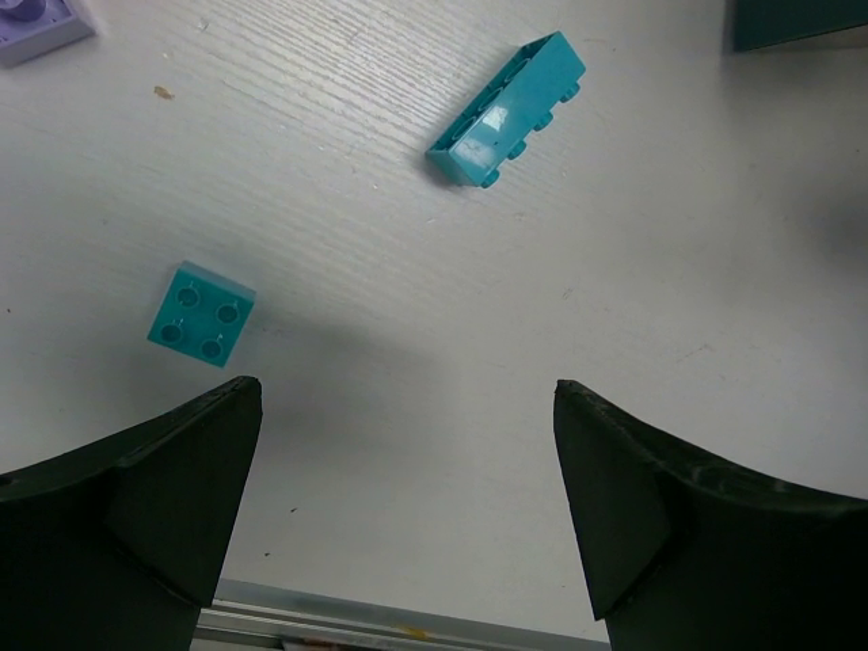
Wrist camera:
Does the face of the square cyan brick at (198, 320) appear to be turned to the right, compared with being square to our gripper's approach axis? yes
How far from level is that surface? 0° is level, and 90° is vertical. 3°
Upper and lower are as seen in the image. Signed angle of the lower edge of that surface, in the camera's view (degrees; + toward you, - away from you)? -14
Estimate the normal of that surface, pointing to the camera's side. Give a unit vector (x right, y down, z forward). x=0.32, y=0.25, z=-0.92
